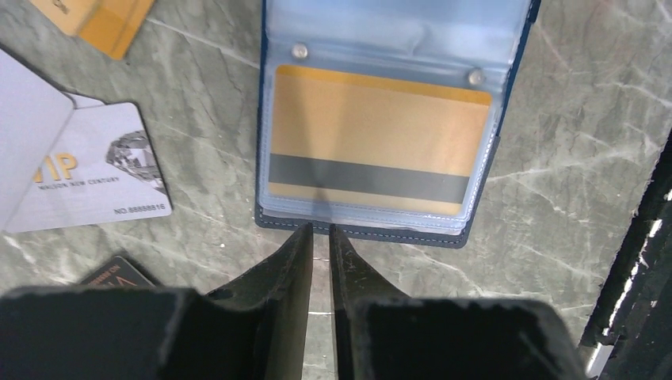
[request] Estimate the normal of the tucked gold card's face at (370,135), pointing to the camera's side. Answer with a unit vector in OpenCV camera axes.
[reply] [0.00, 0.37, -0.93]
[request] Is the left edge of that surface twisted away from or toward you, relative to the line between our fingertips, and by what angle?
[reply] 0 degrees
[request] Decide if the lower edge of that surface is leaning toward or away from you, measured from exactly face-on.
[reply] Away
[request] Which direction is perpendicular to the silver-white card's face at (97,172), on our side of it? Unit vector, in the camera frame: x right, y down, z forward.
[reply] [0.01, 0.40, -0.92]
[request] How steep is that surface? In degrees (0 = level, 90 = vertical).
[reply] 0 degrees
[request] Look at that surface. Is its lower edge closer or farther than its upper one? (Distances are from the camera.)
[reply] Farther
